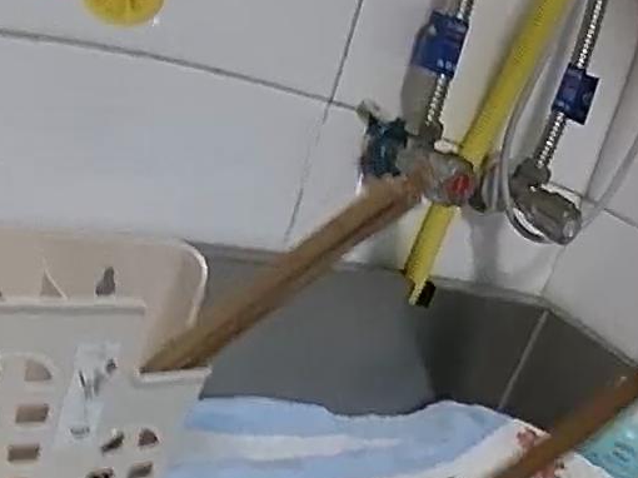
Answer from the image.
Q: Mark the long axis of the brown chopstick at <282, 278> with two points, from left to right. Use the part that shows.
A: <152, 382> and <413, 177>
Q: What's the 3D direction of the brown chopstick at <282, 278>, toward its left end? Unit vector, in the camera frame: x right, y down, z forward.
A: [-0.73, 0.59, 0.35]
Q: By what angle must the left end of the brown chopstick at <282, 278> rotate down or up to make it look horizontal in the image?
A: Turn it 38 deg up.
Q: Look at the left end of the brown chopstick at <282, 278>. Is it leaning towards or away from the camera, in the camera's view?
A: Away from the camera.
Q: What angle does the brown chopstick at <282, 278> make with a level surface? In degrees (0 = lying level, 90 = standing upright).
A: 60 deg.
